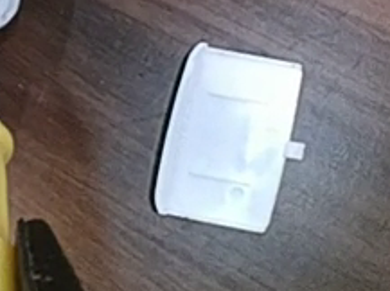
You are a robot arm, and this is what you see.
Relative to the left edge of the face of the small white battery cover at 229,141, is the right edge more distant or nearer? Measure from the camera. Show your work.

Normal (right, down, forward): [0.11, 0.02, -0.99]
Result: More distant

